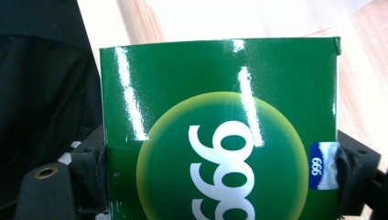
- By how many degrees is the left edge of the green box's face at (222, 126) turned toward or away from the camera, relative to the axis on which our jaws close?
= 2° away
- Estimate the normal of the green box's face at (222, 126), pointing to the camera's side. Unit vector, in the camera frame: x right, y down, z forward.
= (-0.04, 0.05, -1.00)
